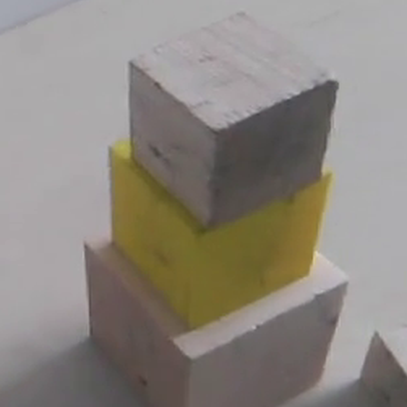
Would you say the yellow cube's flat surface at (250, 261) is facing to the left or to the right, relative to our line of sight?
right
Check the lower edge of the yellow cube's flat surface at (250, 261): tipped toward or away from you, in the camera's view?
away
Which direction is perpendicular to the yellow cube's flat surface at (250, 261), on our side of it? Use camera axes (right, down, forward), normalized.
x=0.59, y=0.59, z=-0.55
